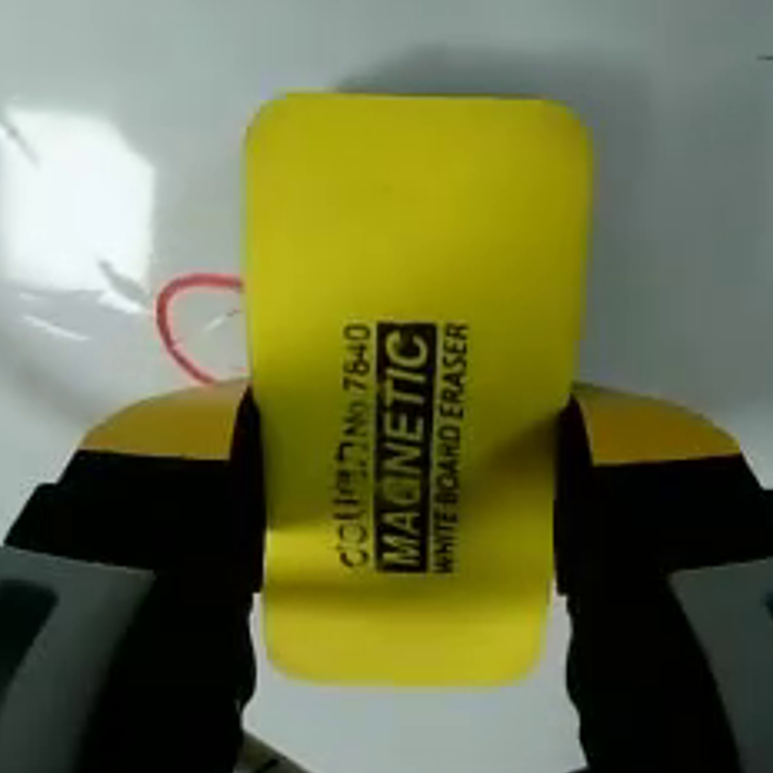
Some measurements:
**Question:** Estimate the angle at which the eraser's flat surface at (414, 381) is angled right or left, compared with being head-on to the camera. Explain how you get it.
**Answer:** Normal (right, down, forward): [-0.01, 0.36, -0.93]
Result: 2° right

